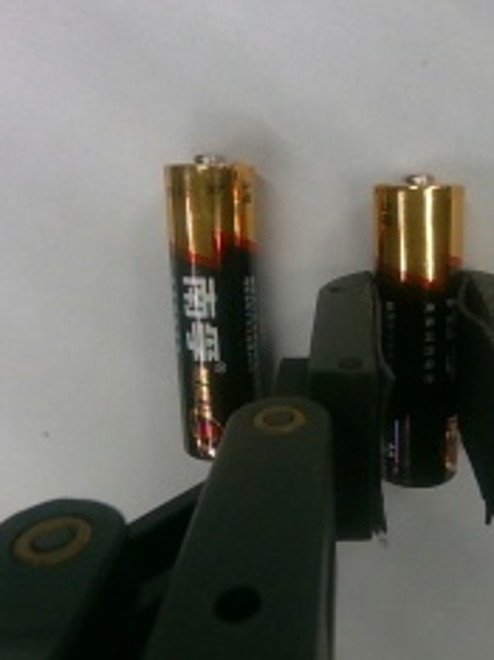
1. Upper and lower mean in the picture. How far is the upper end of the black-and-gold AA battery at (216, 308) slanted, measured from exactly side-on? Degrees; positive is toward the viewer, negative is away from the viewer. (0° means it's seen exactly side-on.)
13
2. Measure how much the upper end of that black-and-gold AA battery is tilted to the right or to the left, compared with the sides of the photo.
2 degrees to the left
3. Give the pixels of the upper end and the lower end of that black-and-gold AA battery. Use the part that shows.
(212, 156) and (220, 457)
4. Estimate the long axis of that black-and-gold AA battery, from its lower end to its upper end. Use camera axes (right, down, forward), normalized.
[-0.01, -0.97, -0.24]
